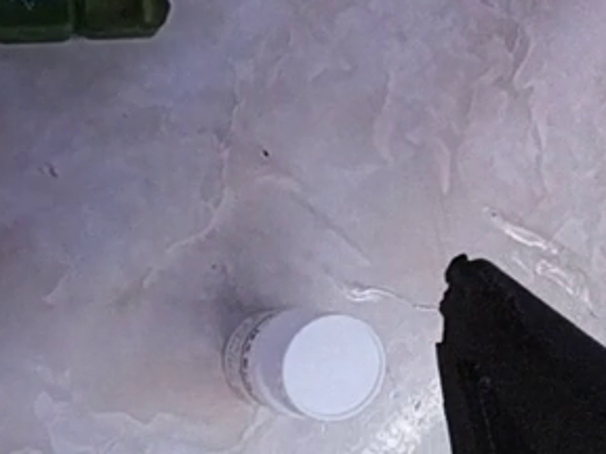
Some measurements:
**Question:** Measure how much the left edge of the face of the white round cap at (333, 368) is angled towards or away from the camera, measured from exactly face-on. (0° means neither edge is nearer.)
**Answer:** 21° towards the camera

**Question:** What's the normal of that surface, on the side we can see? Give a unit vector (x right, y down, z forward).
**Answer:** [0.31, -0.12, -0.94]

